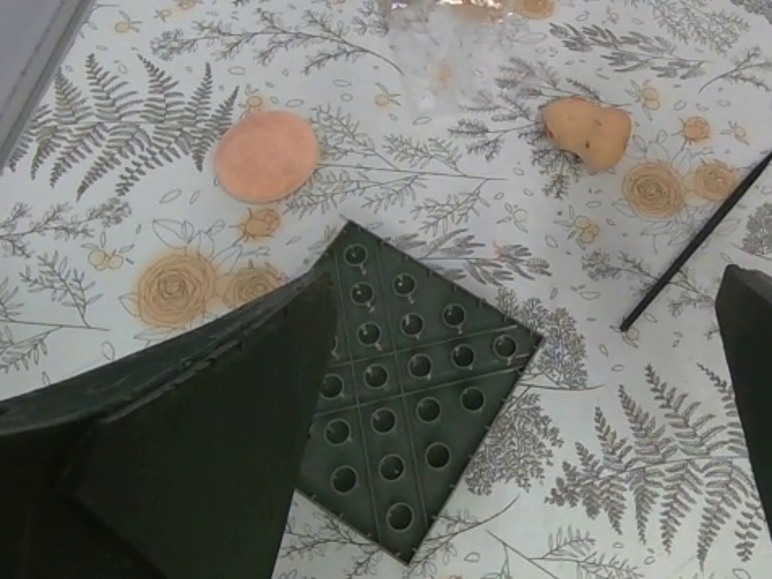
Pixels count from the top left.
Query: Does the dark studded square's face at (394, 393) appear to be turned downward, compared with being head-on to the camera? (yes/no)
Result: no
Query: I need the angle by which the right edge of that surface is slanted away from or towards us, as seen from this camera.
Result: 4 degrees towards us
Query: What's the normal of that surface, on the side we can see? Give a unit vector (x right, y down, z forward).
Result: [-0.08, -0.33, -0.94]
